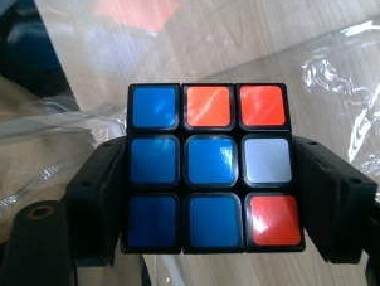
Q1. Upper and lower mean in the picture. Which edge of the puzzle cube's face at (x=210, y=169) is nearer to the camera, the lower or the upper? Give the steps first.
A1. Normal (right, down, forward): (0.01, -0.26, -0.96)
Result: Lower.

